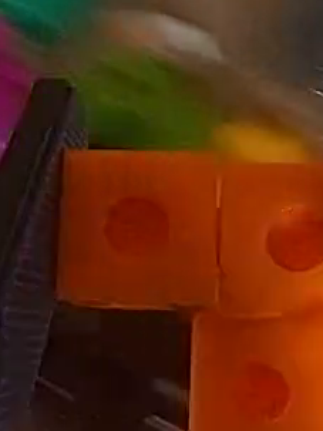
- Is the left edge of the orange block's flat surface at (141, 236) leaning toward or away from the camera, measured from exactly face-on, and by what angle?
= 16 degrees away
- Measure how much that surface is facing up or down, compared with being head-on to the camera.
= 4 degrees up
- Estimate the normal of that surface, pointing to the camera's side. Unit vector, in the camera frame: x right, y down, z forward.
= (-0.25, -0.09, -0.96)
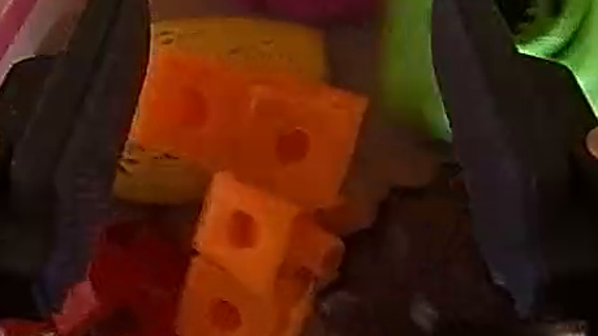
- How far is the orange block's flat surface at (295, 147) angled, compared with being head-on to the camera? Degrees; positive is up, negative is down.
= -10
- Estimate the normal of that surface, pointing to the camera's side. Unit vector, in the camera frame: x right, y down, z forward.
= (-0.15, 0.20, -0.97)
